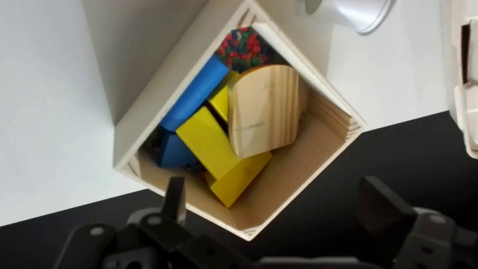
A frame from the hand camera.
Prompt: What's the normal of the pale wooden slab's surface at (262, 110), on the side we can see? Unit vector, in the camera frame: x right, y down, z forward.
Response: (0.46, 0.36, -0.81)

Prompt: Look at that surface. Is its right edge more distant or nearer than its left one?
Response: more distant

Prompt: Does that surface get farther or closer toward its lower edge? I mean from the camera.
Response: farther

